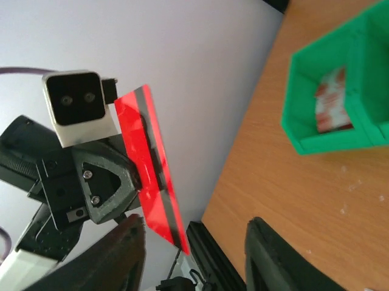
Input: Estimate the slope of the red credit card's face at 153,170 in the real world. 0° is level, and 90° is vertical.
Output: 35°
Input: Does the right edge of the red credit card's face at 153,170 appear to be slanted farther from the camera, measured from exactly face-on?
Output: no
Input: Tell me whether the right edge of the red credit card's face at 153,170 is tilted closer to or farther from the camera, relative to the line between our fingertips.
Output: closer
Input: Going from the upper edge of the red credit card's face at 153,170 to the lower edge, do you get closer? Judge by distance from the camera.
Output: no
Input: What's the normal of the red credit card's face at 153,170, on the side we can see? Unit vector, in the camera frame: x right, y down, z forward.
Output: (-0.80, 0.25, -0.55)
